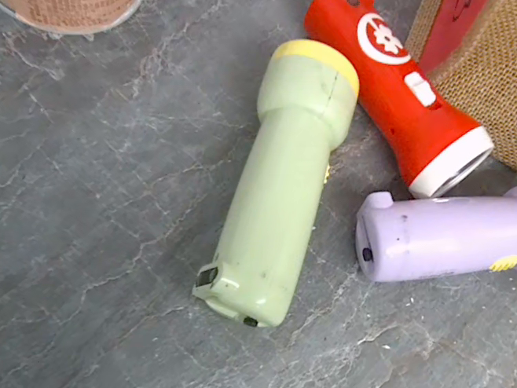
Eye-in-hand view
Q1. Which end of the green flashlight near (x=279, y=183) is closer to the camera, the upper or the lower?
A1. The lower end

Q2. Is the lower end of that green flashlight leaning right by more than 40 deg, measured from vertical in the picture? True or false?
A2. False

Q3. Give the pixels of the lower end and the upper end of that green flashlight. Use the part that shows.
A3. (x=236, y=320) and (x=322, y=44)

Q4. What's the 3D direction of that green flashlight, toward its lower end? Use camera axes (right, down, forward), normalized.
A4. (-0.30, 0.88, -0.37)

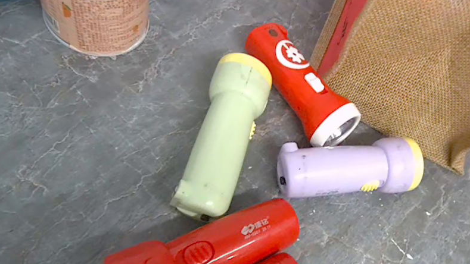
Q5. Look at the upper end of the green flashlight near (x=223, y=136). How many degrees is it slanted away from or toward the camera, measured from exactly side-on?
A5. 28 deg away from the camera

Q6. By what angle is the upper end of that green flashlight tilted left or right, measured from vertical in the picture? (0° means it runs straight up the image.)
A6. 16 deg right

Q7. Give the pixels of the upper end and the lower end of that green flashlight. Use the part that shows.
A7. (x=247, y=54) and (x=199, y=219)

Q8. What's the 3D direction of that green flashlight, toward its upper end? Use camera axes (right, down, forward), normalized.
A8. (0.25, -0.85, 0.47)

